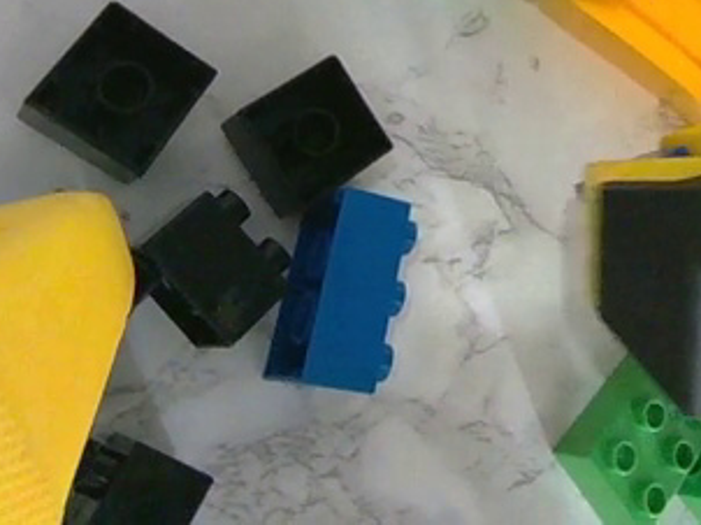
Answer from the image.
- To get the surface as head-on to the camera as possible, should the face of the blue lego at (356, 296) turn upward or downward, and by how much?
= turn it downward by 2°
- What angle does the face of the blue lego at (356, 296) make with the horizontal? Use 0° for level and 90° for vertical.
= 1°
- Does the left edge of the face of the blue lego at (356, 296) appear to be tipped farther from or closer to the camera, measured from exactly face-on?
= closer to the camera
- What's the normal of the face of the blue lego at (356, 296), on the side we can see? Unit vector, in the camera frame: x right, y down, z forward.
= [0.38, -0.06, -0.92]
